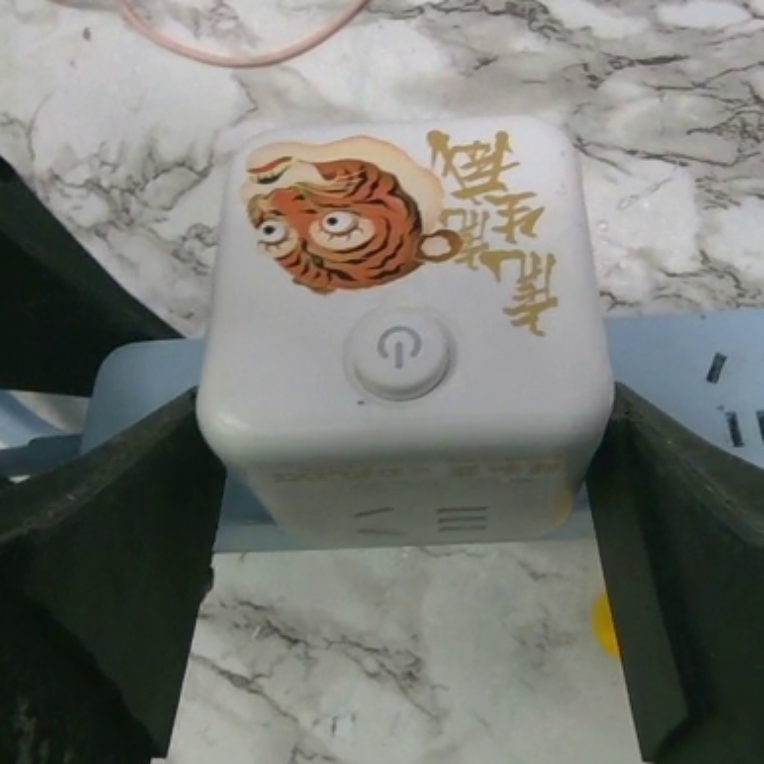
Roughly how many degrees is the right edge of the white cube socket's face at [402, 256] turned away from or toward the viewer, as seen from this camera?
Toward by 6 deg
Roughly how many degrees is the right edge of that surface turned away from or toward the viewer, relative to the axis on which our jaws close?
Toward by 2 deg
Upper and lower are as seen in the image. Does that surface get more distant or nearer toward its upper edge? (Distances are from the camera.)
More distant
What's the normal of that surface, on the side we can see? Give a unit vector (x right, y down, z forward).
x=-0.12, y=-0.33, z=-0.94
